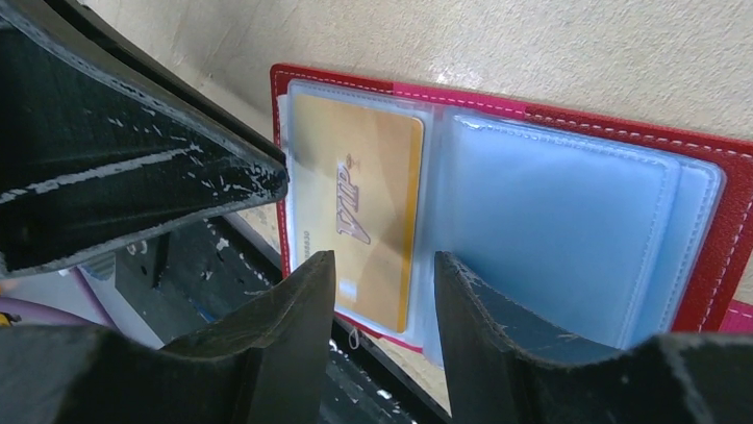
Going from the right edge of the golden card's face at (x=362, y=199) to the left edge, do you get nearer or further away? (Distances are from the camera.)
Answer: further away
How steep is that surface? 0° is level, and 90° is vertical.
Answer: 1 deg
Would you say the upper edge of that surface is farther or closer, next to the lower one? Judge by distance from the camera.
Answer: closer
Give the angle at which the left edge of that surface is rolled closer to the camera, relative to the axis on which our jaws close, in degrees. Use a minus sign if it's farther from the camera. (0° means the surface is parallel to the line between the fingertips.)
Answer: -32
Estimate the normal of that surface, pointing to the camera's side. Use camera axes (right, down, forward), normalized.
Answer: [-0.55, 0.36, -0.75]
